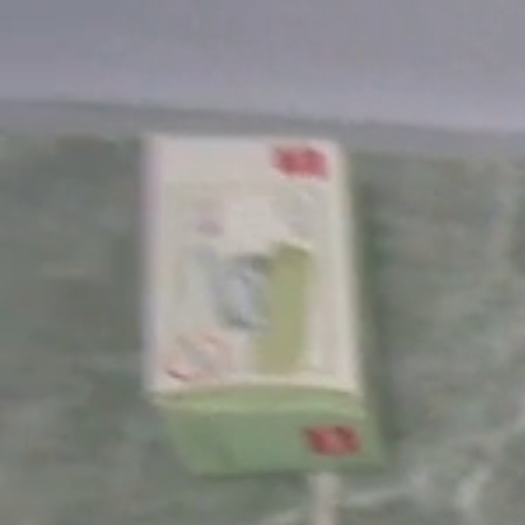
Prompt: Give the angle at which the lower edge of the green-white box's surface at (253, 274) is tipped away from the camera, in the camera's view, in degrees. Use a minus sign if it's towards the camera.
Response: -47

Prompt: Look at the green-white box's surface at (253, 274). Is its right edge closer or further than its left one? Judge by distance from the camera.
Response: Closer.

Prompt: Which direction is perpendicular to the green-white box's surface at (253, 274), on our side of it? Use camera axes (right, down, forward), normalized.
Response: (-0.15, -0.73, -0.67)

